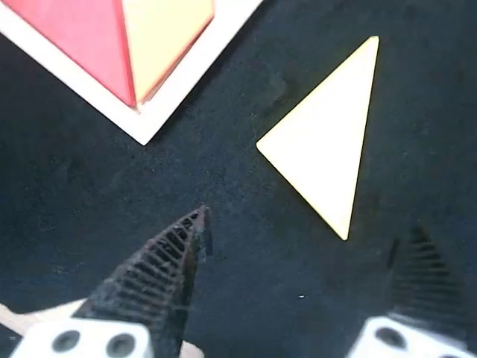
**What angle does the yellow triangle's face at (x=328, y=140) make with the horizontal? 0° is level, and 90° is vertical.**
0°

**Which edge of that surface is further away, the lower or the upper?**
the lower edge

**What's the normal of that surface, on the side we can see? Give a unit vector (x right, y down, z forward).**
x=0.05, y=0.34, z=-0.94

